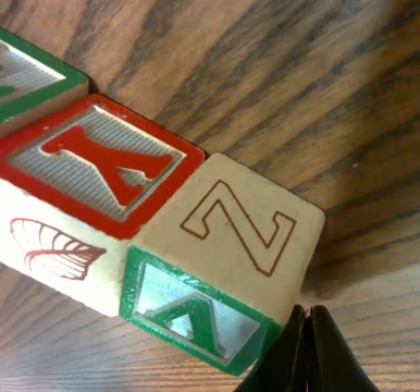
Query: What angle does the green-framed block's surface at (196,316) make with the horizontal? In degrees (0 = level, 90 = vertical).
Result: 3 degrees
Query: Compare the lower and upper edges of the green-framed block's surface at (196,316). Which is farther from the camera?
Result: Lower
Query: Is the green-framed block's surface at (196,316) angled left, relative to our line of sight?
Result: Yes
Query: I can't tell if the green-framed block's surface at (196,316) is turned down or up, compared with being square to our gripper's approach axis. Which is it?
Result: Down
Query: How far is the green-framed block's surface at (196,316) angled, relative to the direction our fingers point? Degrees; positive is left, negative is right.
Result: 15
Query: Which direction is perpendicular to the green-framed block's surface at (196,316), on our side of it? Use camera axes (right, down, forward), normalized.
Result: (-0.46, 0.54, -0.70)
